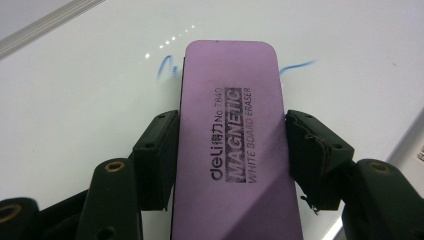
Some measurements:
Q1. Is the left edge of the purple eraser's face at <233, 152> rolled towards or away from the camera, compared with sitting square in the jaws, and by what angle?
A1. 1° towards

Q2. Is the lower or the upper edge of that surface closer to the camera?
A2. lower

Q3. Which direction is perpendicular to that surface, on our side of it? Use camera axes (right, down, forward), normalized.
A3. (0.01, -0.42, -0.91)

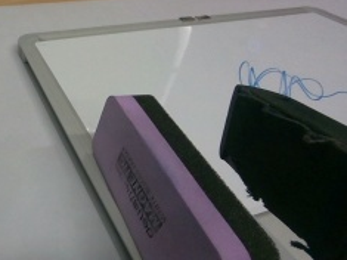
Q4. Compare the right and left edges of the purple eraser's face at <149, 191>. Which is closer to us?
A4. right

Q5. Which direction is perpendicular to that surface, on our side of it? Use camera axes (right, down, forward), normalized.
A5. (-0.79, 0.04, -0.62)

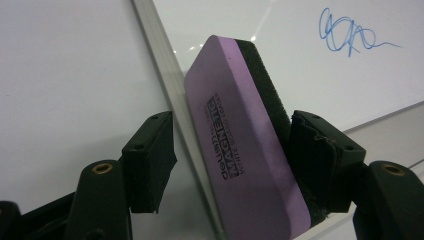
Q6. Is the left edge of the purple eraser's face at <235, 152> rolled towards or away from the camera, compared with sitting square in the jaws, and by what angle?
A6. 55° away

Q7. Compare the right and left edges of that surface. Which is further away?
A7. left

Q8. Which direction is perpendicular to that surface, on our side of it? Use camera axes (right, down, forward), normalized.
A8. (-0.82, 0.04, -0.57)

